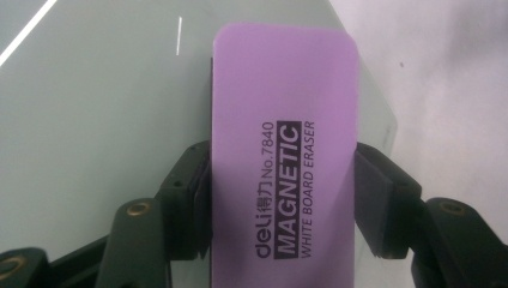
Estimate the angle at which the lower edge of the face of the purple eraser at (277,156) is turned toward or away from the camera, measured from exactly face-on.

1° toward the camera

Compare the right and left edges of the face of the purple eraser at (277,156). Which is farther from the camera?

The right edge

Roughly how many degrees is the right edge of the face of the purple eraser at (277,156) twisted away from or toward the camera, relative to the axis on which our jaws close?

5° away from the camera

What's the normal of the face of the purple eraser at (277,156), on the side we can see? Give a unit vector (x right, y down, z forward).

(0.09, -0.07, -0.99)

